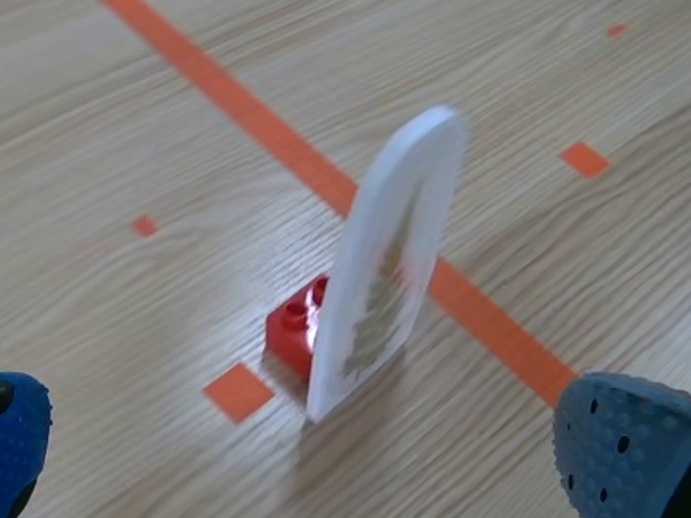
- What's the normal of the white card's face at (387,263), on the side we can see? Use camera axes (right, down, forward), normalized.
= x=0.77, y=0.52, z=-0.38
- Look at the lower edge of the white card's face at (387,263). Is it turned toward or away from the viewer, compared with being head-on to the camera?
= Away
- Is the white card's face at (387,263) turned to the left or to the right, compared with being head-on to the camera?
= Right
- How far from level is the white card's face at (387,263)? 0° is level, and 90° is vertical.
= 84°
